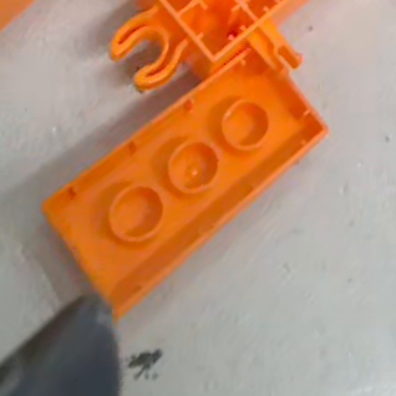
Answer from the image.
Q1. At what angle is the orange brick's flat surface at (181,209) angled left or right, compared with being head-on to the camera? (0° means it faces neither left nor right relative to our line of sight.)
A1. Right by 5°.

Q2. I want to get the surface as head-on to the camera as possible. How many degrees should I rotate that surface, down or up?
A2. Turn it down by 12°.

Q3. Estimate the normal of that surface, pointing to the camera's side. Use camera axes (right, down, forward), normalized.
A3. [0.10, -0.21, -0.97]

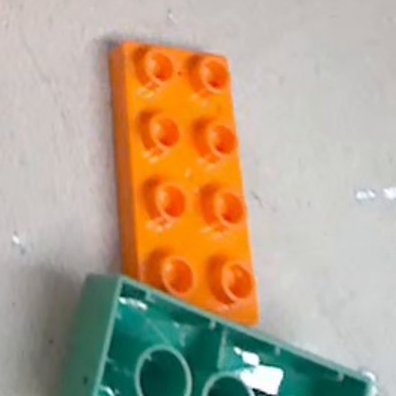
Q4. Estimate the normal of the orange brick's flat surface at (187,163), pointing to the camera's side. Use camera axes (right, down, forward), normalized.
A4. [0.47, -0.24, -0.85]

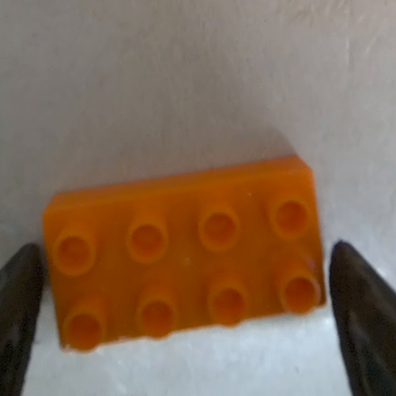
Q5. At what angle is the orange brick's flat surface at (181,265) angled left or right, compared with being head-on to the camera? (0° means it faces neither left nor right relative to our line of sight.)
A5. Right by 1°.

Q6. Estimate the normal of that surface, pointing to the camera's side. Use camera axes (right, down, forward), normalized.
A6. [0.05, 0.28, -0.96]

